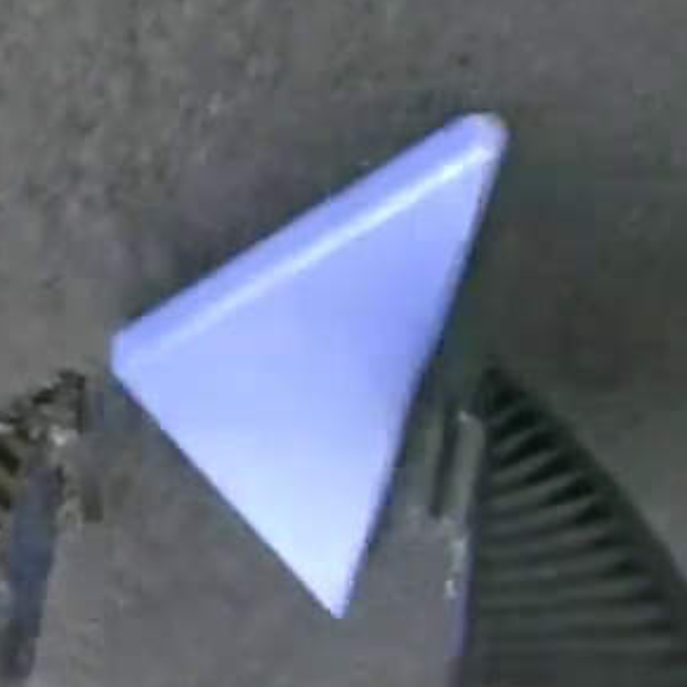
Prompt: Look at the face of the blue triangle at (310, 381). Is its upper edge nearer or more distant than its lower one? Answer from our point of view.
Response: nearer

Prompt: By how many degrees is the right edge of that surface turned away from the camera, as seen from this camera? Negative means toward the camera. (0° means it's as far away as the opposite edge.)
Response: 6

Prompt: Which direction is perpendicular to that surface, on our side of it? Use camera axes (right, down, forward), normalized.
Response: [0.11, 0.50, -0.86]

